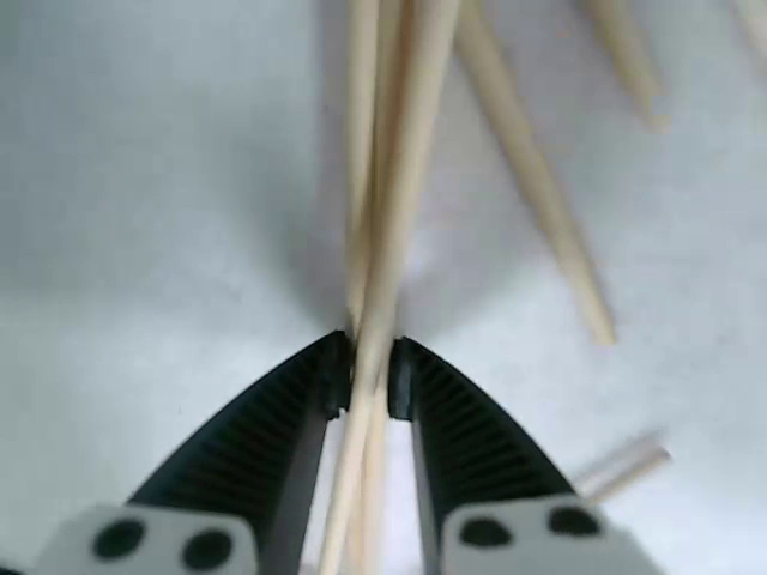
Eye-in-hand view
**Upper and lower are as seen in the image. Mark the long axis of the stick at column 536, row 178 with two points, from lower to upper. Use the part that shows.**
column 612, row 342 and column 456, row 5

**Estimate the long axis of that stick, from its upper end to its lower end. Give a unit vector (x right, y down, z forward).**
[0.51, 0.78, 0.38]

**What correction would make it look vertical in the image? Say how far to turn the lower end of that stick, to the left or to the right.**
Turn it 25 deg left.

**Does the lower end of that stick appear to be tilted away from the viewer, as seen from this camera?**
Yes.

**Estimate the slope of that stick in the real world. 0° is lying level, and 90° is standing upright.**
0 deg.

